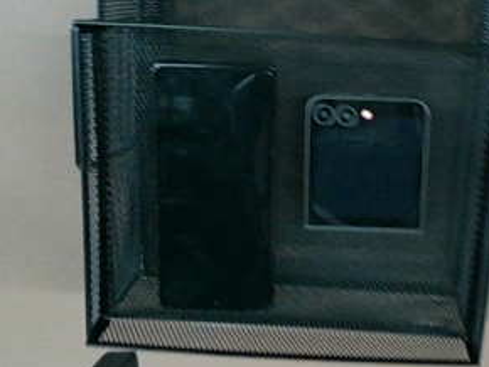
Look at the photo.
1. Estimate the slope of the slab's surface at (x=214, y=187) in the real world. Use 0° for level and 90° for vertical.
1°
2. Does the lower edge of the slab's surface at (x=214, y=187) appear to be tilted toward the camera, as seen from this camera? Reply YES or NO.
NO
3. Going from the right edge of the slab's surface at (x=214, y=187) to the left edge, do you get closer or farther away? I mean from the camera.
farther away
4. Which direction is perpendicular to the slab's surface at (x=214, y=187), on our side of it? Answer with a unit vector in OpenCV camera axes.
[-0.15, 0.29, -0.94]
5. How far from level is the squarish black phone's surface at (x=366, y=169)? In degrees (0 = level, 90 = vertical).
2°
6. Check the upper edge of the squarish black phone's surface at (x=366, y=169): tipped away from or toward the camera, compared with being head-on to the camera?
toward
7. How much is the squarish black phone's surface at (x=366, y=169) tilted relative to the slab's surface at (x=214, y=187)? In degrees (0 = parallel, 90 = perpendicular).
3°
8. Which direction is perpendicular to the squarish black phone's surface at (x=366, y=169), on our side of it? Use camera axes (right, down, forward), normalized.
[-0.21, 0.28, -0.94]
